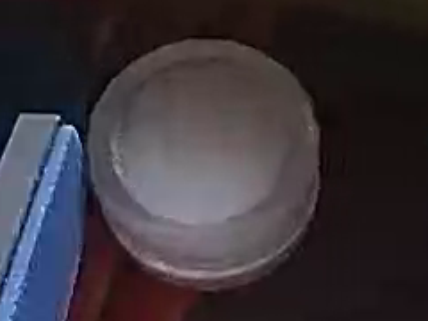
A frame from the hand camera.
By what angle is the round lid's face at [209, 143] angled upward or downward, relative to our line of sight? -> 20° up
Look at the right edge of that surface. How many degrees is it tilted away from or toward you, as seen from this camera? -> 6° toward
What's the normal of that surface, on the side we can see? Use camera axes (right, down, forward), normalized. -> [-0.09, -0.33, -0.94]
